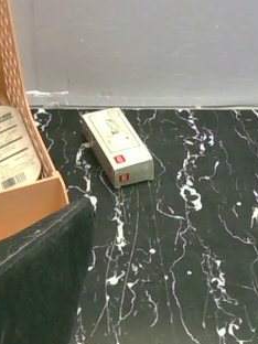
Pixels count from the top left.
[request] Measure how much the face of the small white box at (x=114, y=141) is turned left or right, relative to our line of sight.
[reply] 2 degrees right
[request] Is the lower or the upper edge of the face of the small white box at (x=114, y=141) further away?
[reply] upper
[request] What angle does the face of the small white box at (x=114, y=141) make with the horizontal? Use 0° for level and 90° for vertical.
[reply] 1 degree
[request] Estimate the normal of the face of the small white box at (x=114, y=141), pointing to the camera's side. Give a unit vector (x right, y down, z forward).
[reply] [0.05, -0.68, -0.73]
